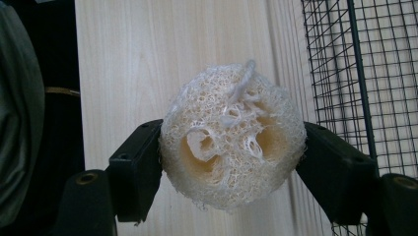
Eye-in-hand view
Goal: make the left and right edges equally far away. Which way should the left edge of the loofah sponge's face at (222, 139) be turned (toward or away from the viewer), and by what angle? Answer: Turn it 5° away from the viewer
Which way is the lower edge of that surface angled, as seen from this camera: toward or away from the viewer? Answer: Away
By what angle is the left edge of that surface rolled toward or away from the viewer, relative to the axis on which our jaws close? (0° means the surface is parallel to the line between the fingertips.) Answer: 1° toward
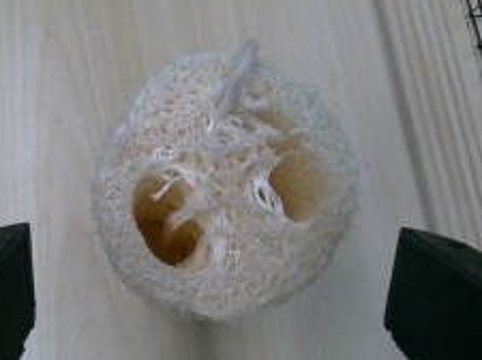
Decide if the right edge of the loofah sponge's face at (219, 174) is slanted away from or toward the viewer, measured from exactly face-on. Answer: Away
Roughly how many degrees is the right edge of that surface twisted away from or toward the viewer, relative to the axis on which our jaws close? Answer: 2° away
